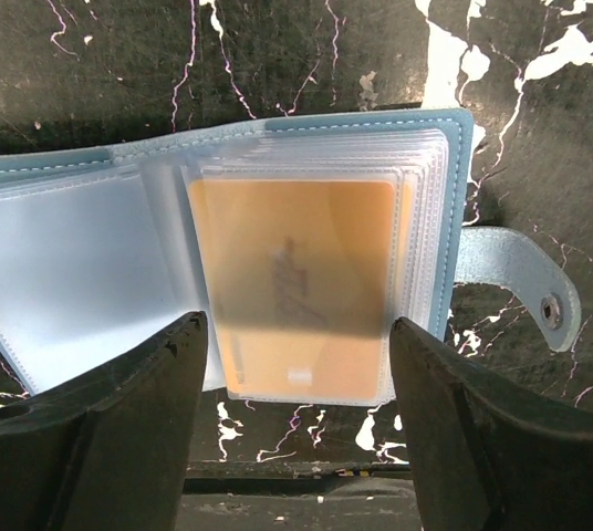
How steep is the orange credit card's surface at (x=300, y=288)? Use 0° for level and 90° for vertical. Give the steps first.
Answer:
Normal (right, down, forward): x=-0.08, y=0.58, z=-0.81
Up: x=0.02, y=0.58, z=-0.81
Result: 6 degrees
